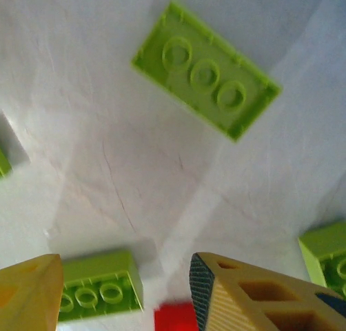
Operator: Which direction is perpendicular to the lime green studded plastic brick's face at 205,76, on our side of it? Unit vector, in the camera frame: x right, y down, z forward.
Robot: (0.12, 0.36, -0.92)
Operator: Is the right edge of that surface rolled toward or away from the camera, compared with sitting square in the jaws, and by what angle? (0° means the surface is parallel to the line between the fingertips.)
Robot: toward by 3 degrees
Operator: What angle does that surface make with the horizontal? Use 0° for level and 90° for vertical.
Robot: 1 degree
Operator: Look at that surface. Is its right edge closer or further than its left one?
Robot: further
